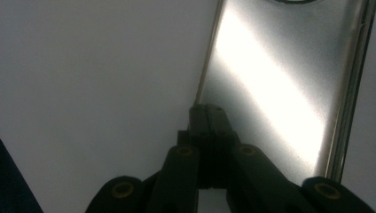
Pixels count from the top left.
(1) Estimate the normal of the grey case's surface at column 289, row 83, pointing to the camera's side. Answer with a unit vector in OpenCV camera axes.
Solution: x=-0.13, y=-0.06, z=-0.99
